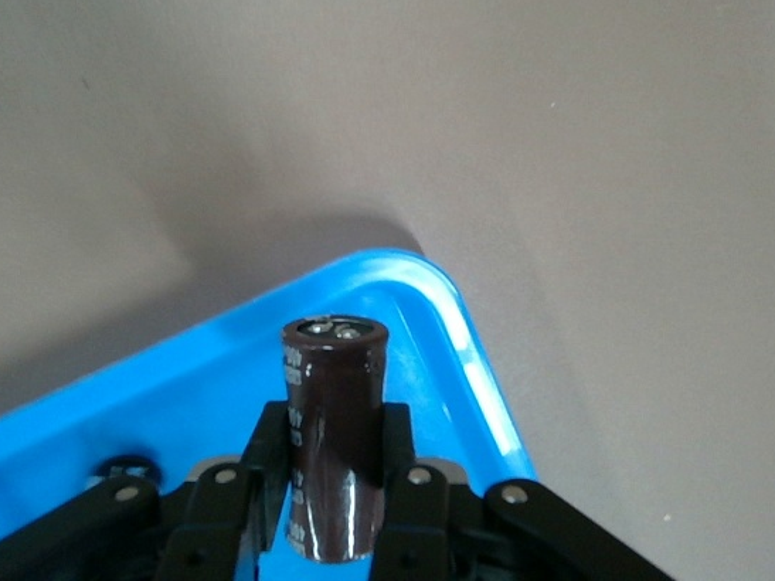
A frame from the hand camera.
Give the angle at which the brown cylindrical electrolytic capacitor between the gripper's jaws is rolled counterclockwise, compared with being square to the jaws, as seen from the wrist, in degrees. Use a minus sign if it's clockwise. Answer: 1
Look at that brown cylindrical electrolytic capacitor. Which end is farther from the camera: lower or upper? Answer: Lower
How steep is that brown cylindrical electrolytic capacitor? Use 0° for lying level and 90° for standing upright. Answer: 6°
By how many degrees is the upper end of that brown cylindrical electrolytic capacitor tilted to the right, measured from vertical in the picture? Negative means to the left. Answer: -2
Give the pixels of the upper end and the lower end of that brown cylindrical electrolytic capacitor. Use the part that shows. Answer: column 331, row 316 and column 341, row 561
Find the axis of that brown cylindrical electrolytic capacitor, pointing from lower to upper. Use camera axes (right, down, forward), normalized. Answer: x=-0.03, y=-0.98, z=-0.19
